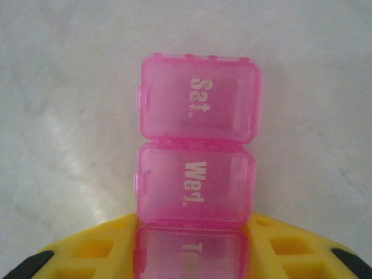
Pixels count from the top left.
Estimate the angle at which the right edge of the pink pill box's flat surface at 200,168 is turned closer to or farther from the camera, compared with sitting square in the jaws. 1° closer
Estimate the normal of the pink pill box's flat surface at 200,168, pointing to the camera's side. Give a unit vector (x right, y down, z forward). x=-0.02, y=0.00, z=-1.00
